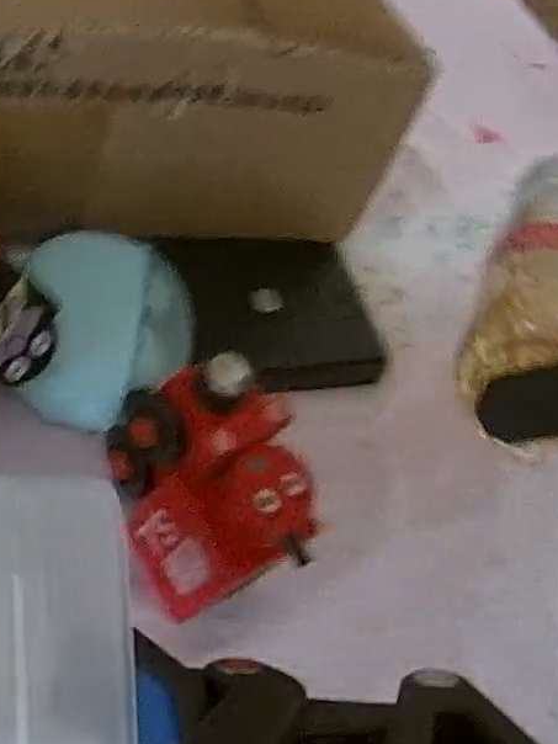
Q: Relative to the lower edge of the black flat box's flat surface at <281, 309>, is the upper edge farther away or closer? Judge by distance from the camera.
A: Farther away
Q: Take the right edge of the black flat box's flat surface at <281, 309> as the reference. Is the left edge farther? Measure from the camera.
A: No
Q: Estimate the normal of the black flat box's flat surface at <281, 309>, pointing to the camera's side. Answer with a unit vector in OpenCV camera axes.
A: (0.42, -0.53, -0.74)
